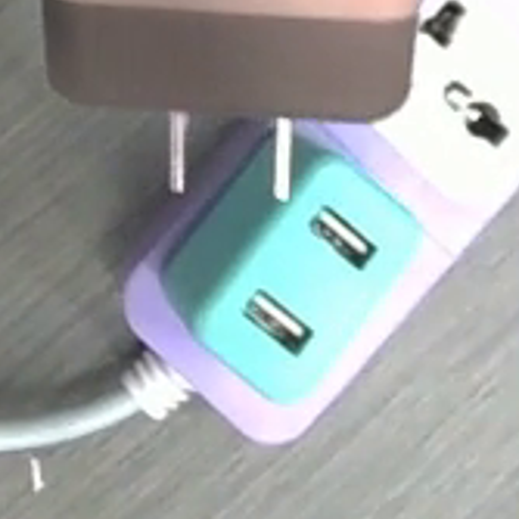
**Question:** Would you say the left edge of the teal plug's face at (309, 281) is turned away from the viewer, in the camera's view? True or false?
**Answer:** False.

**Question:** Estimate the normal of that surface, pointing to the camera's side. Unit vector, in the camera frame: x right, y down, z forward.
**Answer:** (0.21, 0.22, -0.95)

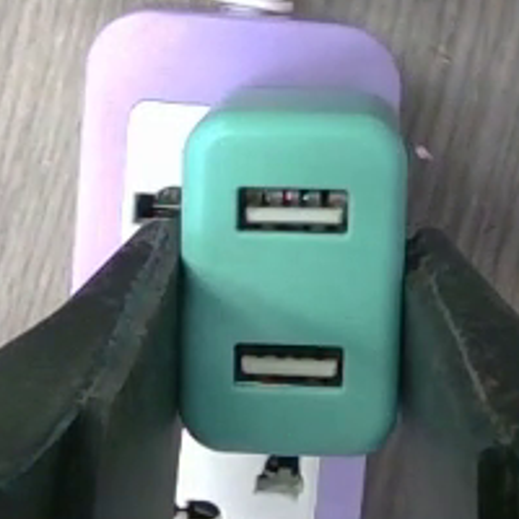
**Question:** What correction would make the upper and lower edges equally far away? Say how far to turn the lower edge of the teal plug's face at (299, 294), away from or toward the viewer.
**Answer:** Turn it 12 deg toward the viewer.

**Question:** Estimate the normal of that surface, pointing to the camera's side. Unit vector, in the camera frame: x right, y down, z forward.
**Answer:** (-0.03, 0.18, -0.98)

